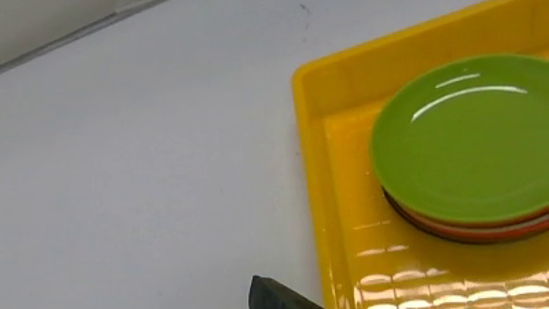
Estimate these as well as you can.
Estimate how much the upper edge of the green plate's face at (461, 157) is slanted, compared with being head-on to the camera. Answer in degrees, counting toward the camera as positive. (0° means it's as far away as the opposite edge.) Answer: -33
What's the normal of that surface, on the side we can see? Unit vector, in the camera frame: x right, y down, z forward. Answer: [-0.29, -0.55, -0.78]
